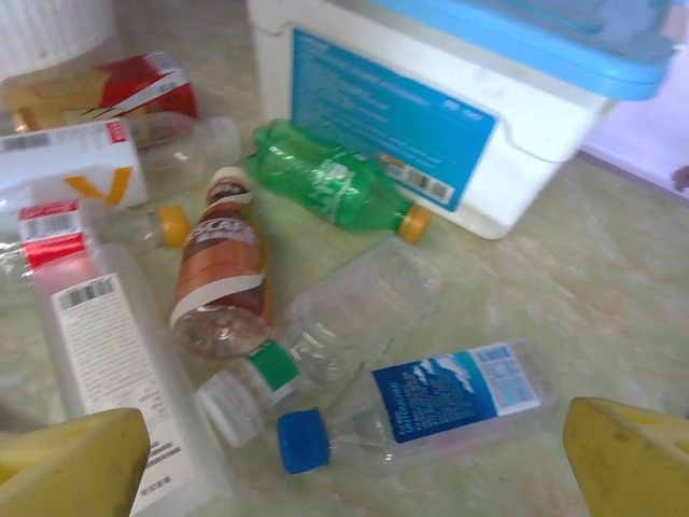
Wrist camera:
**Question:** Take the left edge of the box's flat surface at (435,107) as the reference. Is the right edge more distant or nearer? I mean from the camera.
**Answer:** nearer

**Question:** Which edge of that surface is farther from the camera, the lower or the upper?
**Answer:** lower

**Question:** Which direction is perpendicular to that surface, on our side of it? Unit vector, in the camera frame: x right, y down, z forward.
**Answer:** [-0.55, 0.67, -0.51]

